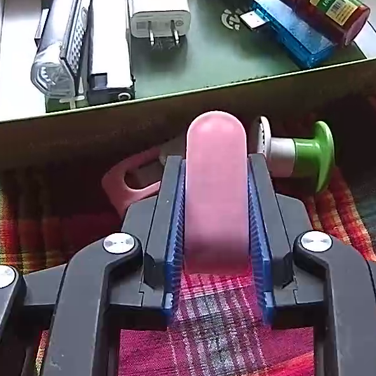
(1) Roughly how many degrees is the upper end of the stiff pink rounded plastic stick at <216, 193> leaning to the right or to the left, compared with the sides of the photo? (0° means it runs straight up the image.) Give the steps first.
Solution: Ends: upper <219, 112>; lower <212, 274>
Result: 2 deg right
